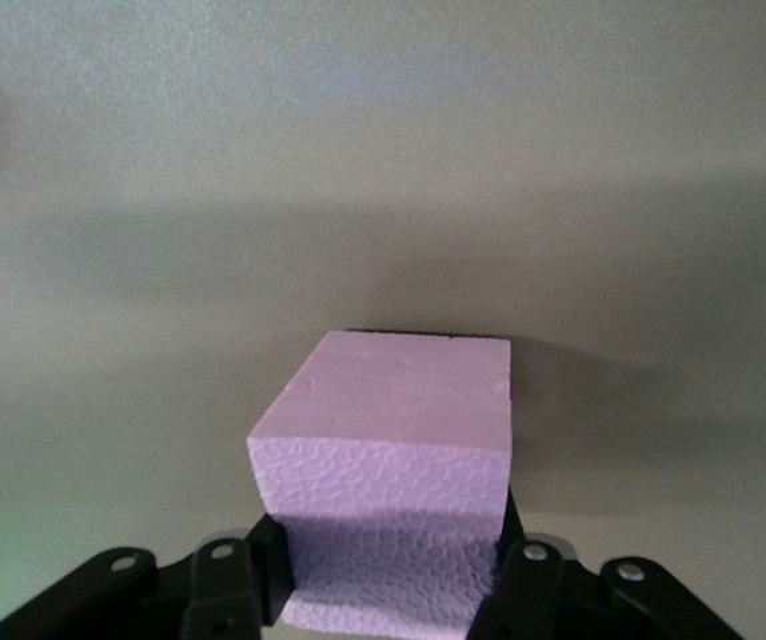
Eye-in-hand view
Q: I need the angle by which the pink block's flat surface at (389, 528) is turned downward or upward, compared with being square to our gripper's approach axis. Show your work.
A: Normal (right, down, forward): [-0.16, 0.35, -0.92]
Fingers: [0.09, -0.08, 0.99]
Result: down by 16°
